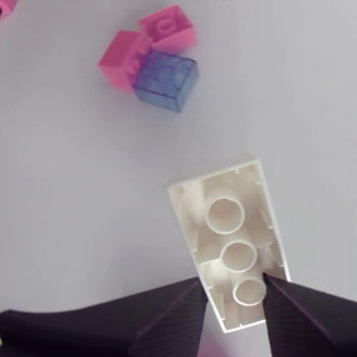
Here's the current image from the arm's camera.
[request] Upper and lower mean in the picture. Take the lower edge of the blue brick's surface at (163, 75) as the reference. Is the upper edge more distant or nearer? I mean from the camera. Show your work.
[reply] Normal (right, down, forward): (-0.13, -0.20, -0.97)
Result: More distant
